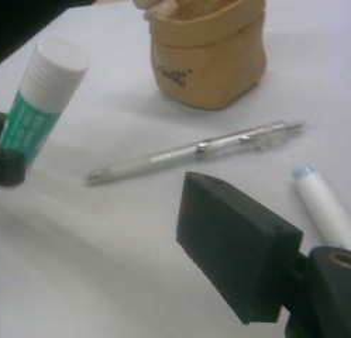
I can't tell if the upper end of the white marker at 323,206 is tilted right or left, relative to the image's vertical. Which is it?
left
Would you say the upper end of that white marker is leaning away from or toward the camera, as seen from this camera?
away
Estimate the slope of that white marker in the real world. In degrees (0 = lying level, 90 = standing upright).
1 degree
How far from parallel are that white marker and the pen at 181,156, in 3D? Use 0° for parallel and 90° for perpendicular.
85 degrees
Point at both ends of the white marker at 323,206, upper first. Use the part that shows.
302,166 and 347,248
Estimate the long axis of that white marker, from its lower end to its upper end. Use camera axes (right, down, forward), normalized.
x=-0.10, y=-0.73, z=0.68
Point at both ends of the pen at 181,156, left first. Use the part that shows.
84,179 and 304,125
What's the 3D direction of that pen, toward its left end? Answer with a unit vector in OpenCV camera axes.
x=-0.97, y=0.24, z=-0.01
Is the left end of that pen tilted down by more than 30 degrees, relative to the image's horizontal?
no
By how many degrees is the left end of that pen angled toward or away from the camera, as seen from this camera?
toward by 2 degrees
